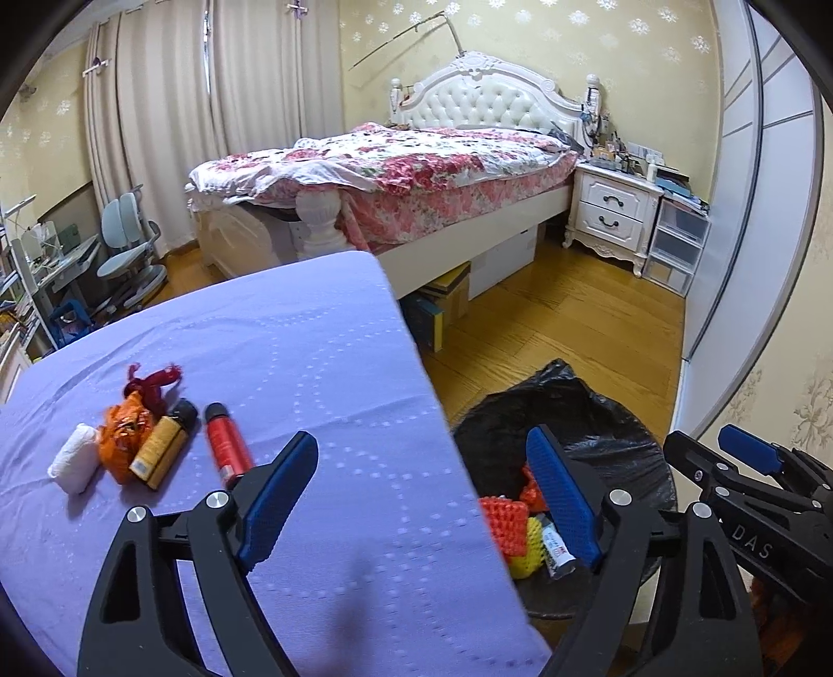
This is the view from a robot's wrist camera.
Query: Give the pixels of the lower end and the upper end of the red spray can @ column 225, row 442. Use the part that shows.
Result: column 242, row 481 and column 211, row 403
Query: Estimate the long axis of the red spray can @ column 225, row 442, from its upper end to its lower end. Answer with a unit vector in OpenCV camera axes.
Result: (0.67, 0.42, -0.62)
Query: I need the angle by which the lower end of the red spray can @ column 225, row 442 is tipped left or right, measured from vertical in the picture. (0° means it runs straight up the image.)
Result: right by 22°
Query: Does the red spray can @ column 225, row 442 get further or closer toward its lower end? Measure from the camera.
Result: closer
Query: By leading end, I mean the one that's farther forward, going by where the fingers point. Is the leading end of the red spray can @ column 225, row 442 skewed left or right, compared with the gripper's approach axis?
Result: left
